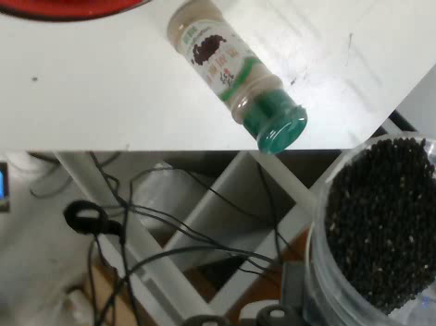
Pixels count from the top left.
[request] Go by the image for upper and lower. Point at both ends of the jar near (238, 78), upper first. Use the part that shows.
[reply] (177, 10) and (293, 141)
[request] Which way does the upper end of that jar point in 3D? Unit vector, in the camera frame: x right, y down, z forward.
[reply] [-0.58, -0.71, 0.40]
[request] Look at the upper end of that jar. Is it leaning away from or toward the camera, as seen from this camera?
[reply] Away
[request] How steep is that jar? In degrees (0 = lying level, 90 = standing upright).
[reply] 88 degrees
